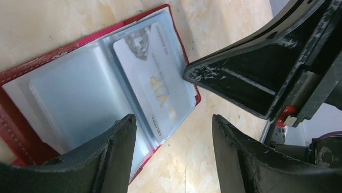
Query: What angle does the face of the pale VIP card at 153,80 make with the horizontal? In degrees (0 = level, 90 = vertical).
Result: 1°
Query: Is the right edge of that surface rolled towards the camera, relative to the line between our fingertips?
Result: No
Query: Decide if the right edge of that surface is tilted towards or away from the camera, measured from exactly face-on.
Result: Away from the camera
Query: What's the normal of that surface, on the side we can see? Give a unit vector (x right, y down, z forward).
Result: [0.77, -0.02, -0.64]
